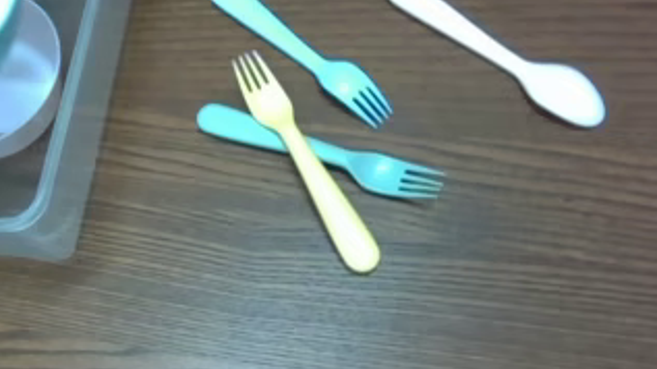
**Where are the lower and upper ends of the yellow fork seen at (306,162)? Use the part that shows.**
(371,270) and (242,55)

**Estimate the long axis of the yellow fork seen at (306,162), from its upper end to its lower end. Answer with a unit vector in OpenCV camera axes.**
[0.49, 0.82, -0.29]

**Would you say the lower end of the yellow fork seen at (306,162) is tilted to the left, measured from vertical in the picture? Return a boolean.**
false

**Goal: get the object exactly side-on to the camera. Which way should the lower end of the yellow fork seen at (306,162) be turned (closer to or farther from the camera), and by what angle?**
turn it farther from the camera by 20°

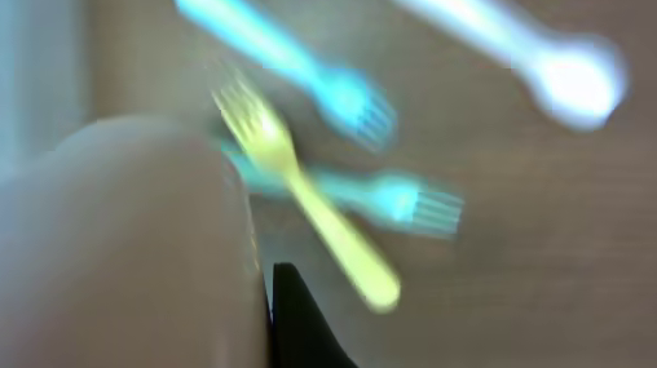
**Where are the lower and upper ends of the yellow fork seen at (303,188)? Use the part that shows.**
(394,306) and (220,81)

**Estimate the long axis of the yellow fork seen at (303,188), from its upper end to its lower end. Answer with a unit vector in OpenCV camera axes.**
[0.59, 0.77, 0.22]

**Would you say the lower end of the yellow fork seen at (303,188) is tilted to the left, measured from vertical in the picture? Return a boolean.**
false

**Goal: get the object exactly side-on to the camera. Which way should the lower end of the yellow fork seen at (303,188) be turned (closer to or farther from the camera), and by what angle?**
turn it closer to the camera by 12°

